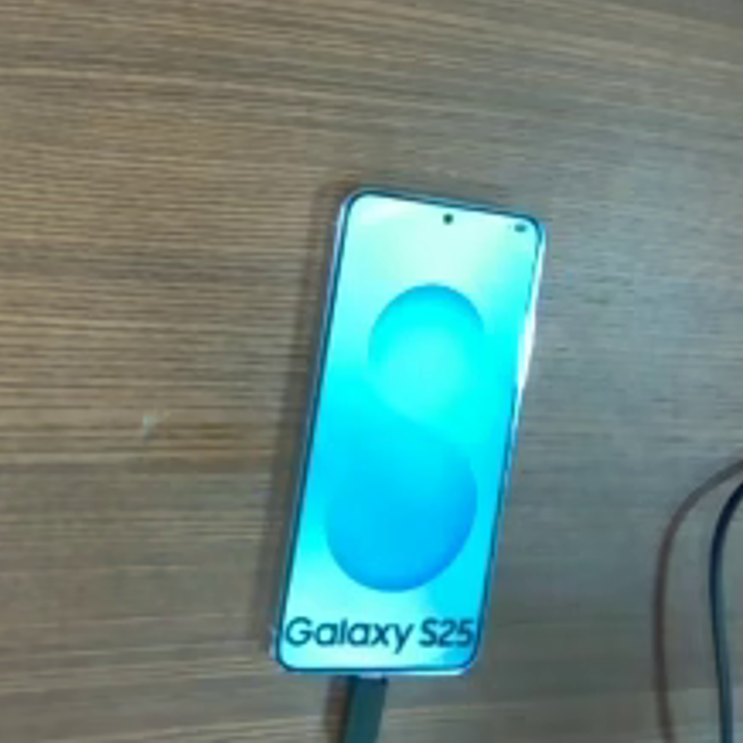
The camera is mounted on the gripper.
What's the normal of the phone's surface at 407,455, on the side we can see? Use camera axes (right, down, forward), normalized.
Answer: x=0.38, y=0.21, z=-0.90
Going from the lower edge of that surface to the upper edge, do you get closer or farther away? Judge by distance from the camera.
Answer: closer
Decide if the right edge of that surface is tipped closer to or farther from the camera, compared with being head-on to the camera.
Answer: farther
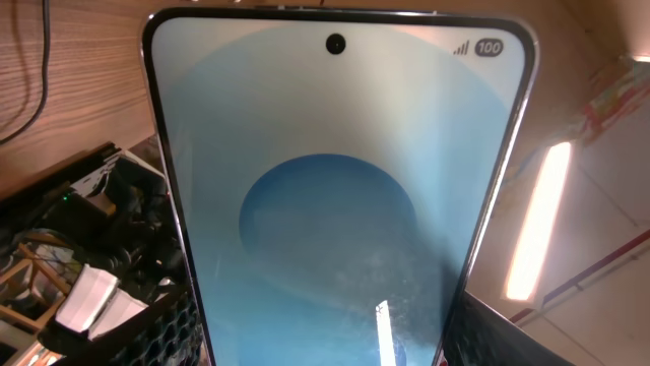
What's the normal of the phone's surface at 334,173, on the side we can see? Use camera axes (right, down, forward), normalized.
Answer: x=-0.03, y=0.44, z=-0.90
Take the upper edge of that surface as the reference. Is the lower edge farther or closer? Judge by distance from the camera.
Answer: farther
